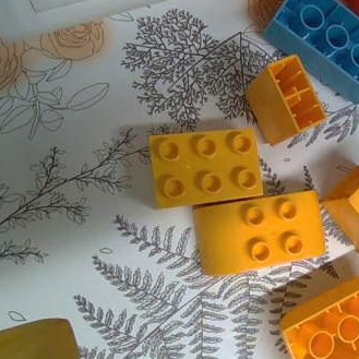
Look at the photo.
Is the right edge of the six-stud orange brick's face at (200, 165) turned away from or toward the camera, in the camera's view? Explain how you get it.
Normal (right, down, forward): [0.11, -0.10, -0.99]
Result: away from the camera

